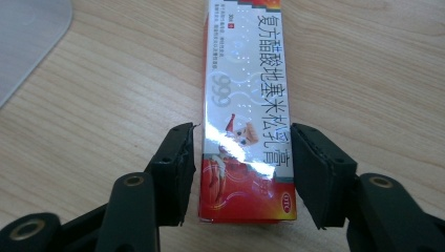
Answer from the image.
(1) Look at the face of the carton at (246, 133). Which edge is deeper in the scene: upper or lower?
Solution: Upper
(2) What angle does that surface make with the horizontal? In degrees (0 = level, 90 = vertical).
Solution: 3 degrees
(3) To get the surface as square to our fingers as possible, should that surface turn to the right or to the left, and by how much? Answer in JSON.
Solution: {"turn": "left", "degrees": 3}
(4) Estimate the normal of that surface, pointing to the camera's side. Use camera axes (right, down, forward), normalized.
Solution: [0.06, -0.25, -0.97]
